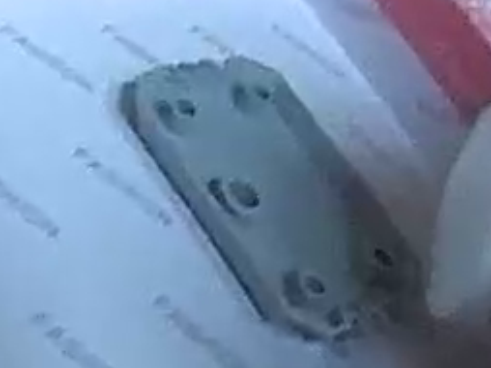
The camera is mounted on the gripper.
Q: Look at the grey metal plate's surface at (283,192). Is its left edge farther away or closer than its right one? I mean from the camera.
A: Closer.
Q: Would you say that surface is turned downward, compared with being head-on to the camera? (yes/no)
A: No.
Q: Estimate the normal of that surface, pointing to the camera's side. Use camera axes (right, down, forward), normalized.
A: [0.47, -0.63, -0.62]
